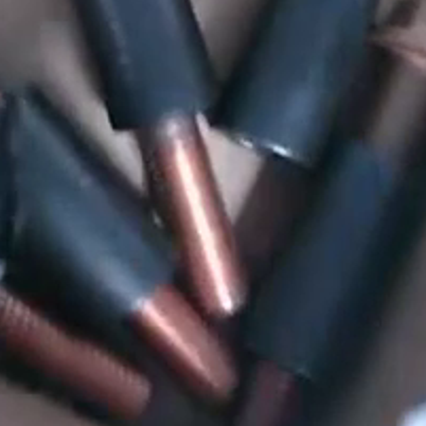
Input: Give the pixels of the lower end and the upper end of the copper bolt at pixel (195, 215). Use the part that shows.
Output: (232, 315) and (159, 121)
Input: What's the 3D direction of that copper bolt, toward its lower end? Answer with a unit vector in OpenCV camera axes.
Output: [0.34, 0.91, 0.22]
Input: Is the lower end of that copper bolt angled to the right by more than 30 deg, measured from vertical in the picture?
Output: no
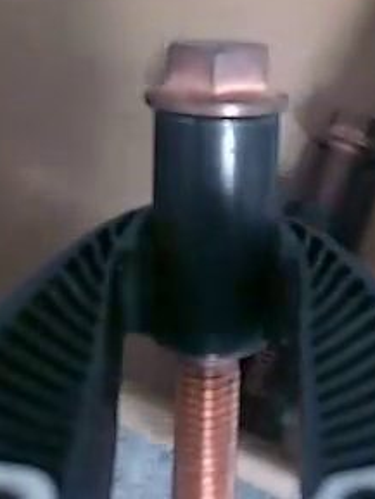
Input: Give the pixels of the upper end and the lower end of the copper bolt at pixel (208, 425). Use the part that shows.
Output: (212, 356) and (204, 498)
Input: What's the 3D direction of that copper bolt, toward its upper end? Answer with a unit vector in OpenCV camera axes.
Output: [0.04, -0.96, -0.26]
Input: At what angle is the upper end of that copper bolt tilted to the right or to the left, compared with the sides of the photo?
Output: right by 3 deg
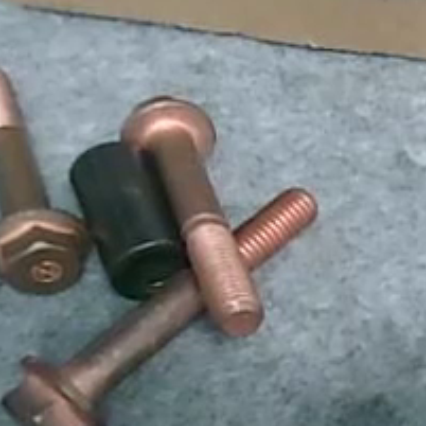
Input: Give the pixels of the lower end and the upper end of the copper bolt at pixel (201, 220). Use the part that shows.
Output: (241, 337) and (159, 98)
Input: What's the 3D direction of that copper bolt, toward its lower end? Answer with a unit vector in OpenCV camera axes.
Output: [0.19, 0.61, -0.77]
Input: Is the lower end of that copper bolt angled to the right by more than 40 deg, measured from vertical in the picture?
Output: no
